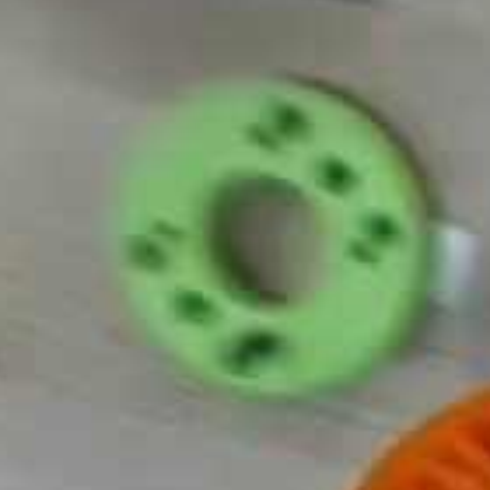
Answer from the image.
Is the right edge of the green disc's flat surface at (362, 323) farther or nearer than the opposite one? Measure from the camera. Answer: nearer
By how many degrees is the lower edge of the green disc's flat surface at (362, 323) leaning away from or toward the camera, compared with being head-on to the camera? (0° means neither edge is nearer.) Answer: 10 degrees away
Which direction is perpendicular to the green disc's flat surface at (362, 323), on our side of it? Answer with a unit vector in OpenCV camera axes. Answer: x=-0.35, y=0.11, z=-0.93
